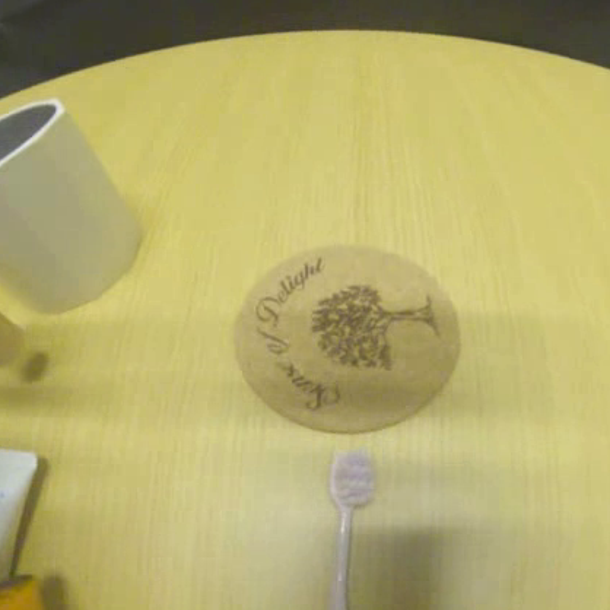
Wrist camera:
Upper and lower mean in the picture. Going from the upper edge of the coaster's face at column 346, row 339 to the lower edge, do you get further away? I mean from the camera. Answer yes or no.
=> no
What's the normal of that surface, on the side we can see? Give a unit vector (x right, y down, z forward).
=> [-0.07, -0.53, -0.84]
